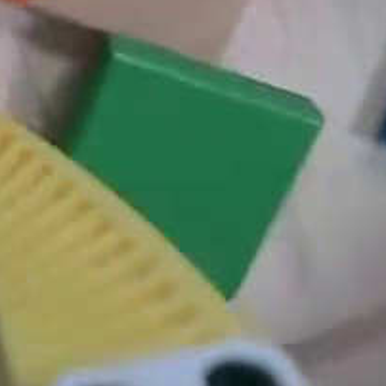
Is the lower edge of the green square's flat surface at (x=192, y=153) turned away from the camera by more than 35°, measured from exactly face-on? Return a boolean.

False

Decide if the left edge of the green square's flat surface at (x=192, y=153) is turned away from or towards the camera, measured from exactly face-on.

Towards.

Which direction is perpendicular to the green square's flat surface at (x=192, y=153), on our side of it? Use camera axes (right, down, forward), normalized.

[0.21, 0.44, -0.87]

